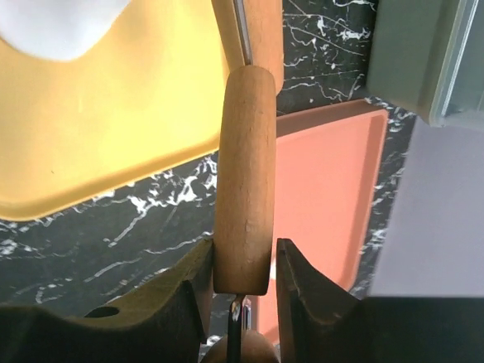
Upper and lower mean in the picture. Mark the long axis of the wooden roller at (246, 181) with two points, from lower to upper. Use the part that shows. (240, 293) and (253, 66)
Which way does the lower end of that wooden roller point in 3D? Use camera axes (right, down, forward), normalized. [-0.06, 0.95, -0.32]
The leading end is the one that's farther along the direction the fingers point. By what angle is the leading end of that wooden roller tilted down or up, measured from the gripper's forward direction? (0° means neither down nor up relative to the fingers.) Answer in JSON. {"direction": "up", "degrees": 25}
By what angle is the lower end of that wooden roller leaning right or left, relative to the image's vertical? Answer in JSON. {"direction": "left", "degrees": 3}
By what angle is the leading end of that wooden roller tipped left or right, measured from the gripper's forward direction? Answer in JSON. {"direction": "right", "degrees": 3}
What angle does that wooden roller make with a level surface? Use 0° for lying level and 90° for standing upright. 33°
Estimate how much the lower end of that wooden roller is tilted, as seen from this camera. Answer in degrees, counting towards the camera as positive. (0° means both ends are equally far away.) 20
